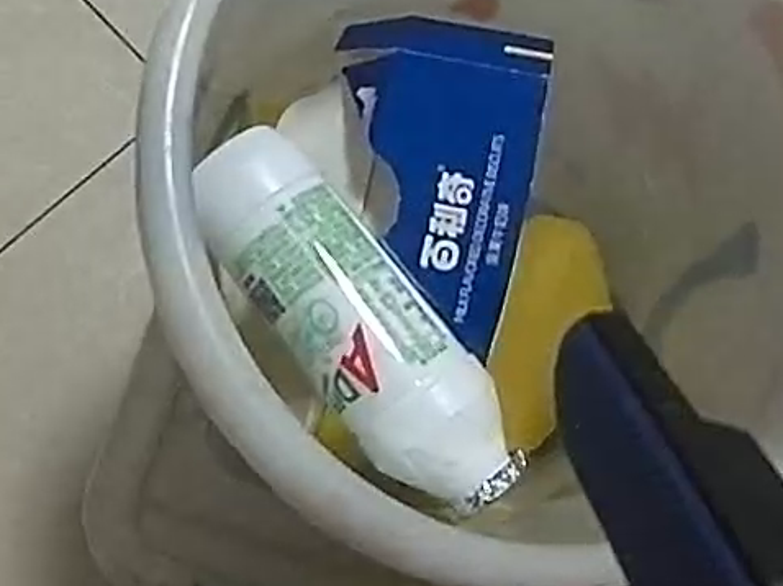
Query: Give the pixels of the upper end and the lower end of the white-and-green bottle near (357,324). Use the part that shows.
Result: (220,145) and (493,501)
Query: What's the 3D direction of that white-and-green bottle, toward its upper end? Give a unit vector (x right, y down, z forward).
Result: x=-0.61, y=-0.78, z=0.11
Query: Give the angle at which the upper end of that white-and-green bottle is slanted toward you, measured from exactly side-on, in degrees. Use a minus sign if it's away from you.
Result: -6
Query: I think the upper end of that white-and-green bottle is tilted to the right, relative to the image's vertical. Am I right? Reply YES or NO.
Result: NO
